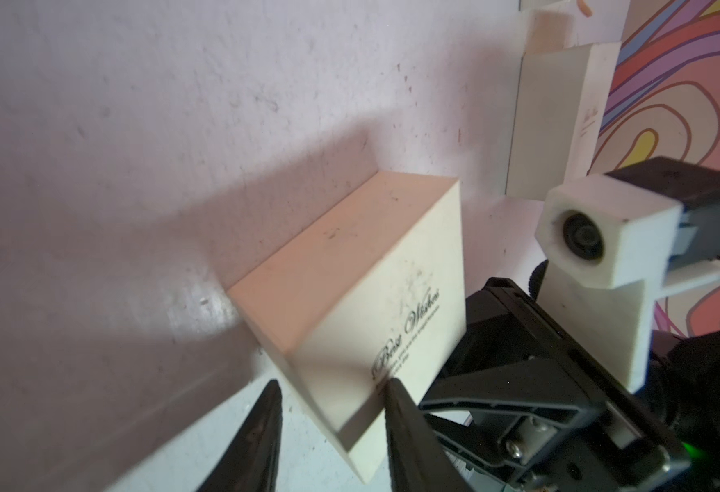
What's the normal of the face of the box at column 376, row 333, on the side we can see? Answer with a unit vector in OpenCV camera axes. x=0.71, y=0.22, z=-0.67
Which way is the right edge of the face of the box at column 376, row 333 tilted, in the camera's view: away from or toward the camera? away
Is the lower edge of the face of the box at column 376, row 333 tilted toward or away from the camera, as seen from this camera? away
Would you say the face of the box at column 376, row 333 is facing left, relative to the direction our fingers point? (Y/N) N
